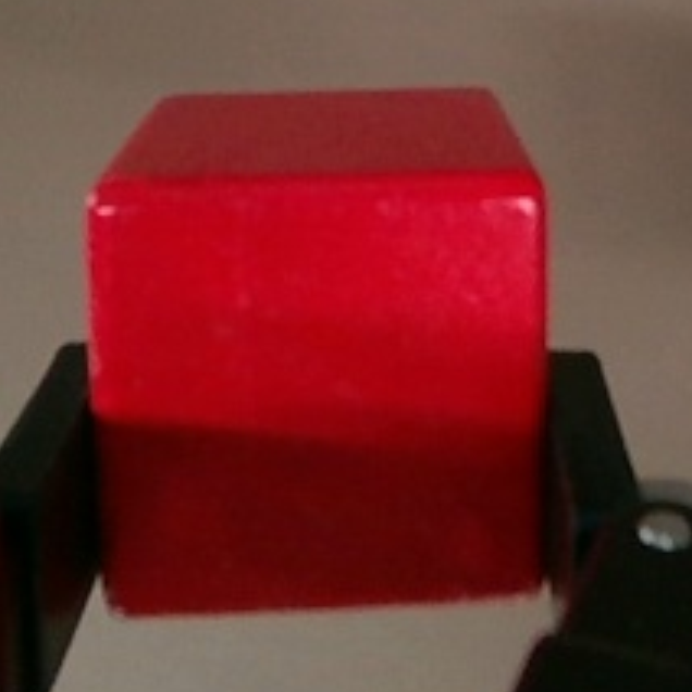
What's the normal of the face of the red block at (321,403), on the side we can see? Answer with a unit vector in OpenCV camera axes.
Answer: x=-0.02, y=0.37, z=-0.93
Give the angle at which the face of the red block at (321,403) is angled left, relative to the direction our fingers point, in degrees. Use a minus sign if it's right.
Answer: -2
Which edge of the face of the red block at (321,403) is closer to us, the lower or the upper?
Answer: Upper
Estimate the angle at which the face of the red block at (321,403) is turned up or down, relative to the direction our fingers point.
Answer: 2 degrees up
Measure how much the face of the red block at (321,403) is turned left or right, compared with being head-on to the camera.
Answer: 2 degrees left
